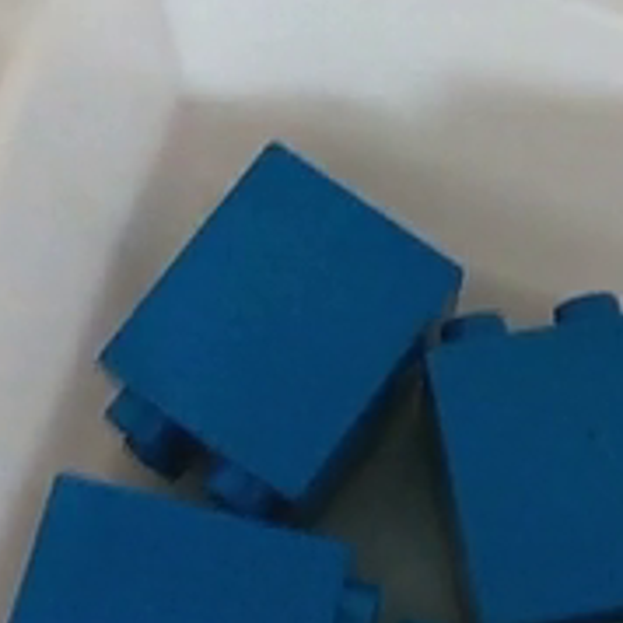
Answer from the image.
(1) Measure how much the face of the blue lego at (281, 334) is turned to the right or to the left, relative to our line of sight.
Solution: left by 3 deg
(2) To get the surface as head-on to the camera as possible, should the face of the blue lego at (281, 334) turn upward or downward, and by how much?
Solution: turn it down by 18 deg
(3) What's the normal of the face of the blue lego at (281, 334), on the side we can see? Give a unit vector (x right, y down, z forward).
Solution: [-0.03, -0.32, -0.95]
